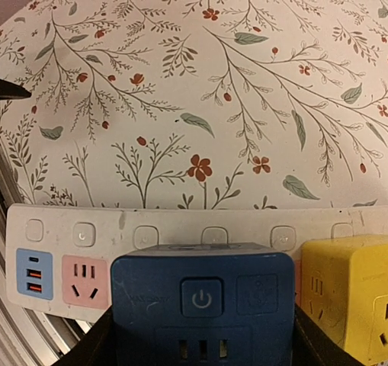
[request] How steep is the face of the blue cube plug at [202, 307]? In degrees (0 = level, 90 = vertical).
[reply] 3 degrees
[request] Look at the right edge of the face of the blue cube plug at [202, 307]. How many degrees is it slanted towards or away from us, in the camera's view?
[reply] 2 degrees towards us
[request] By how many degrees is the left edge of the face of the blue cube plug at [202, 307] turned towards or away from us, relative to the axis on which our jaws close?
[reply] 2 degrees away from us
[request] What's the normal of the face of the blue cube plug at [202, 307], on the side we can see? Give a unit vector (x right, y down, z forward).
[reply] x=-0.07, y=-0.26, z=-0.96
